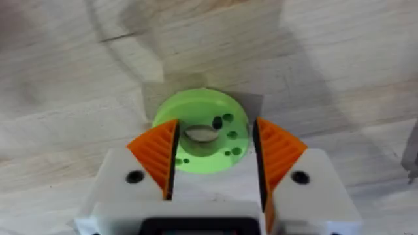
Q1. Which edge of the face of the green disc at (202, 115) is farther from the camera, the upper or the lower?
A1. The lower edge.

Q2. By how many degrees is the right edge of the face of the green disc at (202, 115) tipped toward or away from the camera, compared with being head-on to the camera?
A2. Toward the camera by 2°.

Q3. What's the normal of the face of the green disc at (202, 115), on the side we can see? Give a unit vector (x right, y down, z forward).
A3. x=-0.01, y=0.58, z=-0.82

